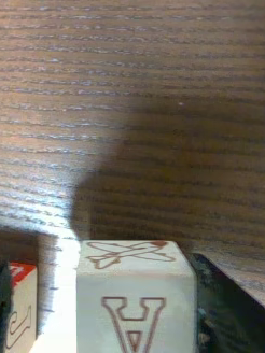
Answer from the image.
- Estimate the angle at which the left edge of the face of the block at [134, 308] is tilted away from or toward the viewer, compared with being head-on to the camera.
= toward by 5°
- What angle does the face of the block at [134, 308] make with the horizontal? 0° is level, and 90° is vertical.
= 14°
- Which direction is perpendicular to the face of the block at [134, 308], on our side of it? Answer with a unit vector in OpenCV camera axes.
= [0.09, -0.04, -1.00]
